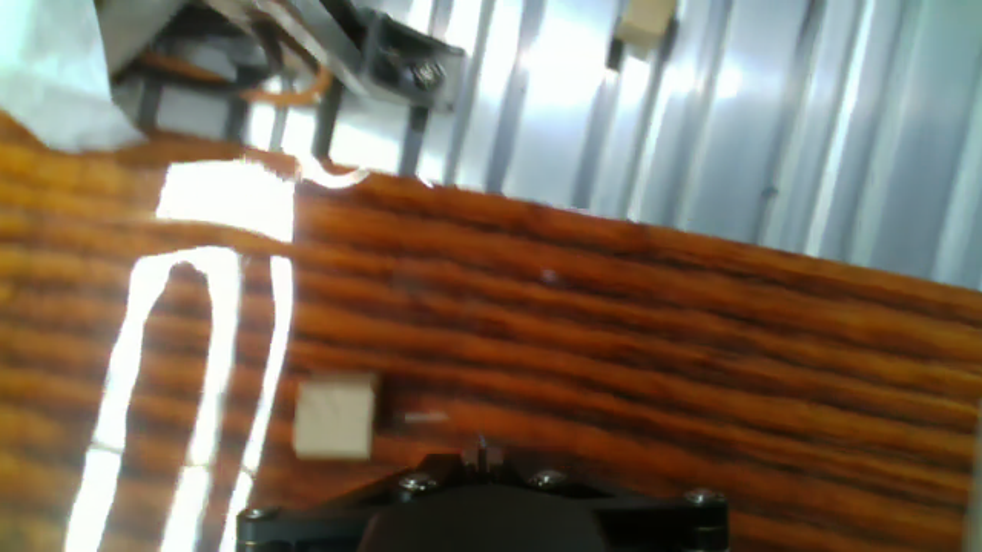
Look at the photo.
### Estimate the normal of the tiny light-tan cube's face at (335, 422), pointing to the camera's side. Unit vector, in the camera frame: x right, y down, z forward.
[-0.08, -0.04, -1.00]

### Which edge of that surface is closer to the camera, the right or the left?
Right

